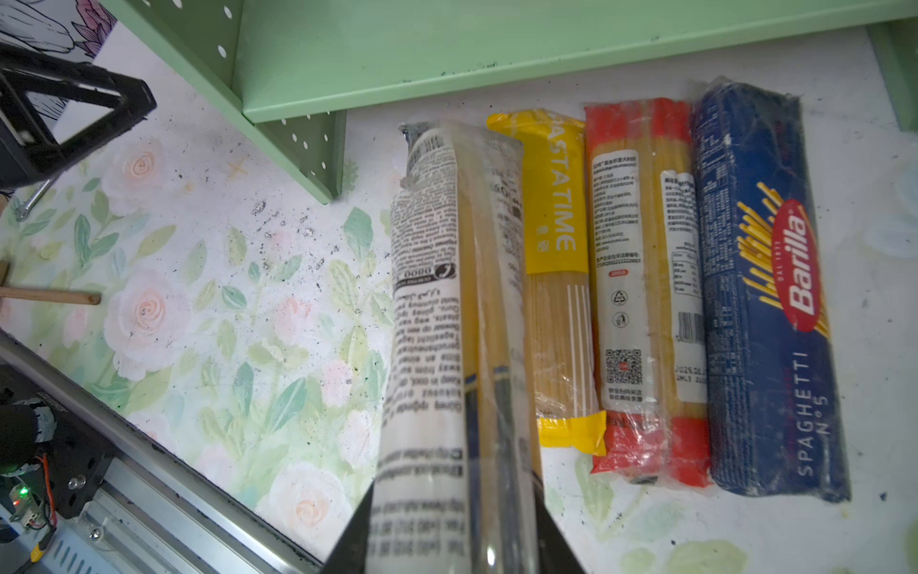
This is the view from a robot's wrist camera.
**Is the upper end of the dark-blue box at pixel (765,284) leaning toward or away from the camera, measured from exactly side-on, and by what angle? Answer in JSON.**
{"direction": "away", "degrees": 14}

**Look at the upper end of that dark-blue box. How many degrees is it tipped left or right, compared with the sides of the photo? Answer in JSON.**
{"direction": "left", "degrees": 6}

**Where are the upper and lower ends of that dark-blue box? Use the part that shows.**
(743,69) and (788,506)

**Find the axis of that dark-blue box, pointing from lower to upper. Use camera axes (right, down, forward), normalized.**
[0.05, -0.97, 0.22]

